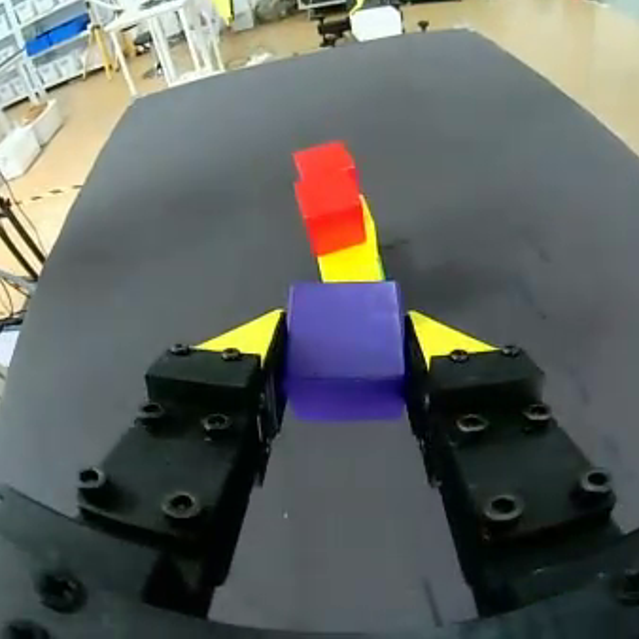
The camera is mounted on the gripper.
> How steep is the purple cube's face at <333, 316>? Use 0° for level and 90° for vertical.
10 deg.
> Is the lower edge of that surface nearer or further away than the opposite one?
Nearer.
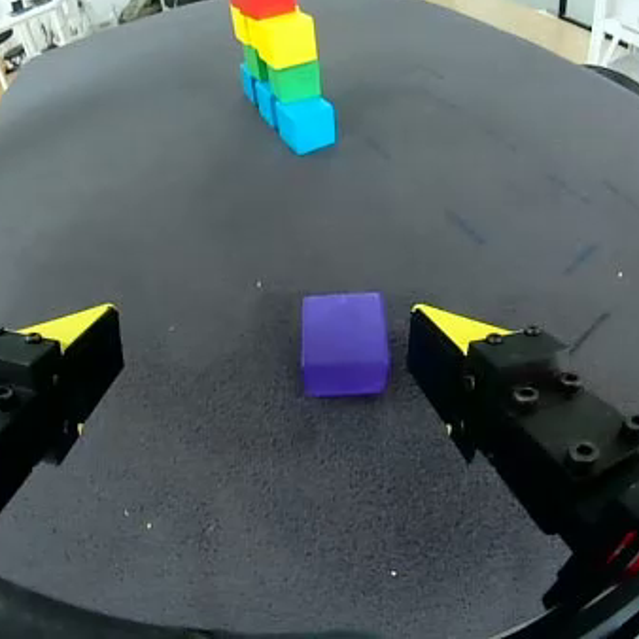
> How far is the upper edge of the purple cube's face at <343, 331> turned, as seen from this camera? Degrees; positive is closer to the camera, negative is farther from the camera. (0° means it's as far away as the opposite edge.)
-28
